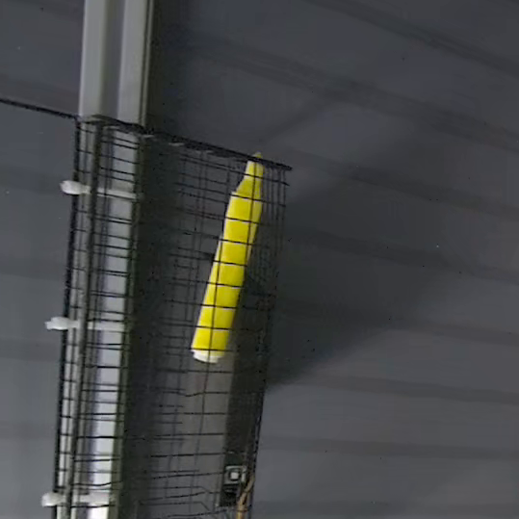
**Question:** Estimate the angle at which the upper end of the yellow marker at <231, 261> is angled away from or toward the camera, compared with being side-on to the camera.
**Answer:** Toward by 5°.

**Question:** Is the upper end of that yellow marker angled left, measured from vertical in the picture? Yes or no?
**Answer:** No.

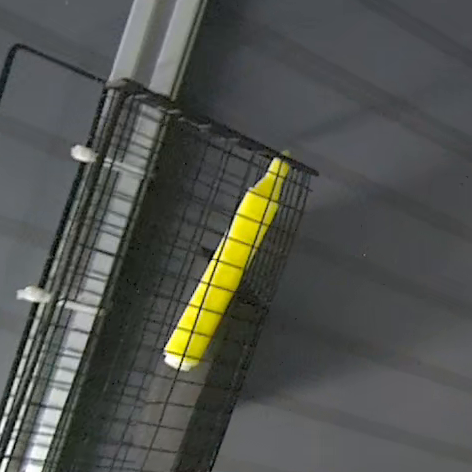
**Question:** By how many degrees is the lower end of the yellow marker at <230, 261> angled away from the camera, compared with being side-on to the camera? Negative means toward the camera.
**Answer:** 4

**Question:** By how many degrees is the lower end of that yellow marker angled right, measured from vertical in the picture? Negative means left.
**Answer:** -27

